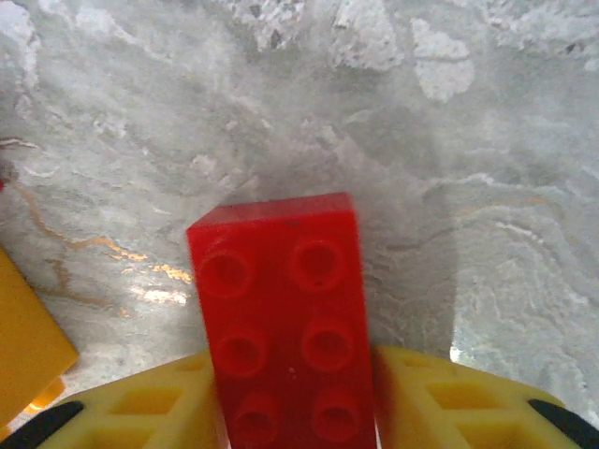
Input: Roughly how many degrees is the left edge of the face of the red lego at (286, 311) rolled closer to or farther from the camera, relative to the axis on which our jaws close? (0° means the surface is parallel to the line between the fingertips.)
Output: 1° farther from the camera
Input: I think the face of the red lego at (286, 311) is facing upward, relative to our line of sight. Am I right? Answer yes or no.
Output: no
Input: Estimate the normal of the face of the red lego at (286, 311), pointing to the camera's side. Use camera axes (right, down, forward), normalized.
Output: x=-0.02, y=0.25, z=-0.97
